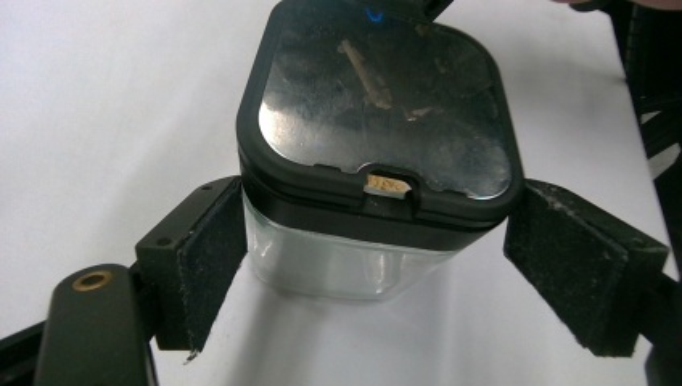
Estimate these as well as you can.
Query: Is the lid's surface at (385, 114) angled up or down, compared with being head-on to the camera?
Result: up
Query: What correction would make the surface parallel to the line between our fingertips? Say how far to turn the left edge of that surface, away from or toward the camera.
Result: turn it 10° away from the camera
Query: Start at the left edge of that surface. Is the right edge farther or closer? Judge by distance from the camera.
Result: farther
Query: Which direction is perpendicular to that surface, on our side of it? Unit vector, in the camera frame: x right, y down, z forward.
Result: [0.17, -0.46, -0.87]
